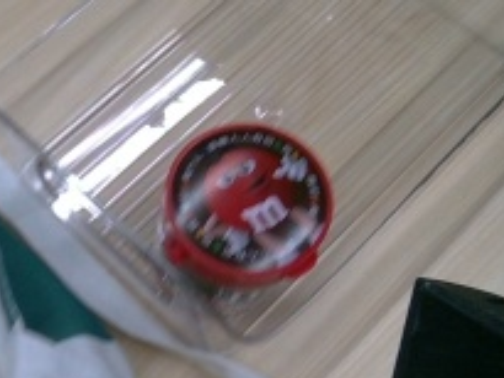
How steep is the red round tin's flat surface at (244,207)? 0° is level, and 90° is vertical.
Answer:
11°
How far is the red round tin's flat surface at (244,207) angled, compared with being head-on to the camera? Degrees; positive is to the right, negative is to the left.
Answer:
2
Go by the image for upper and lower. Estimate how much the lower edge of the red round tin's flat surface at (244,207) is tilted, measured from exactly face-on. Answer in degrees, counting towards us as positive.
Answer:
21
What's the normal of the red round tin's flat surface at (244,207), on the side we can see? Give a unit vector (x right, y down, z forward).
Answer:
[0.04, -0.38, -0.92]
